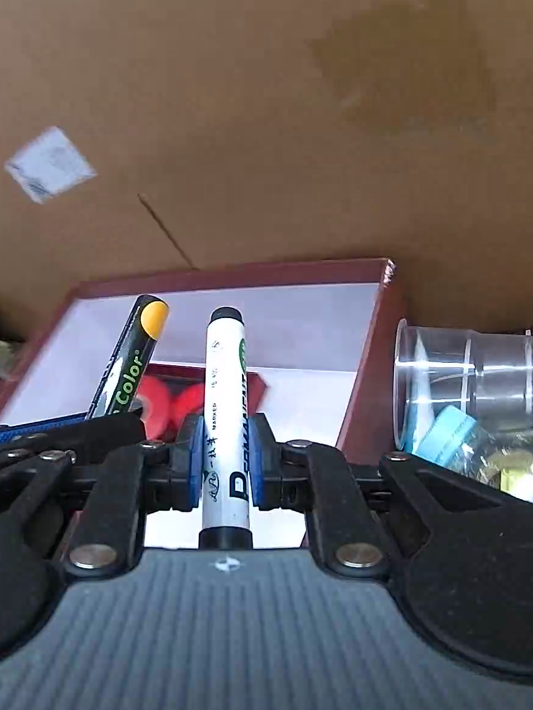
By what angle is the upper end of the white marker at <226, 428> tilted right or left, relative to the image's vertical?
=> 0 deg
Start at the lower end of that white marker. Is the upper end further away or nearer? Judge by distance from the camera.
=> further away
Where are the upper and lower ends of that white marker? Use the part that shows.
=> <226, 307> and <226, 549>
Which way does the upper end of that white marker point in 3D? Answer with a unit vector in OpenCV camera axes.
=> [-0.07, -0.69, 0.72]
